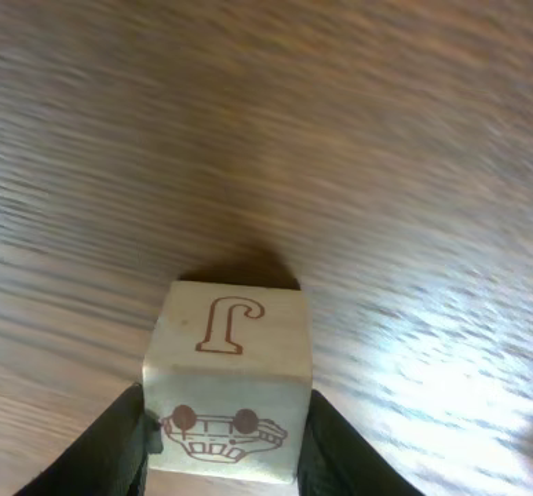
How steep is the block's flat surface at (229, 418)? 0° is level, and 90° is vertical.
4 degrees.
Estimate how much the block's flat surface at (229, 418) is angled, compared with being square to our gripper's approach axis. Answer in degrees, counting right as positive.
-5
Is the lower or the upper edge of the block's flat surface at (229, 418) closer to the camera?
The upper edge.
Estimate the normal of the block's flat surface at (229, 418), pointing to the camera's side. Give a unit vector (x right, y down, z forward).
x=0.01, y=0.36, z=-0.93
